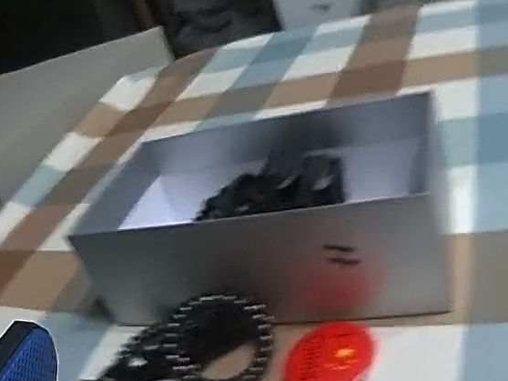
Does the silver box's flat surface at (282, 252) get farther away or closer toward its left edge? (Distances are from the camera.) farther away
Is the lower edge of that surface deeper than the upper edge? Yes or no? yes
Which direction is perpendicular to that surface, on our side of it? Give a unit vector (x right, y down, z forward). (-0.28, 0.55, -0.78)
